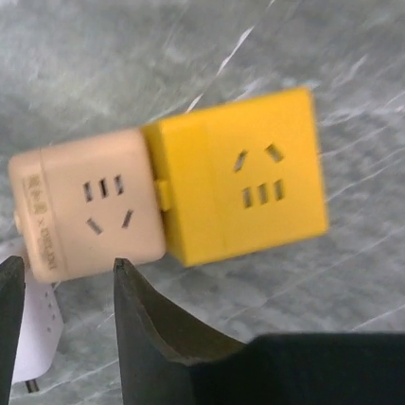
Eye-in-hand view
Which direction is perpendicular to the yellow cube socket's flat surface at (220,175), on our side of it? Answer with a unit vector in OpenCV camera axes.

x=0.19, y=0.08, z=-0.98

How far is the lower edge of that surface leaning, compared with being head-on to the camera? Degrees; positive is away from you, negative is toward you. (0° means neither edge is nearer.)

1

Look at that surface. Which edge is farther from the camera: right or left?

the right edge

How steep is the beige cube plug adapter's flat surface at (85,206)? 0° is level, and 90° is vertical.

7 degrees

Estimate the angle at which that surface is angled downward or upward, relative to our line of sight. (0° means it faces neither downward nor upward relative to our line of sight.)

15 degrees downward

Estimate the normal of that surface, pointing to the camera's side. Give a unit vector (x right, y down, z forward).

x=0.25, y=0.24, z=-0.94

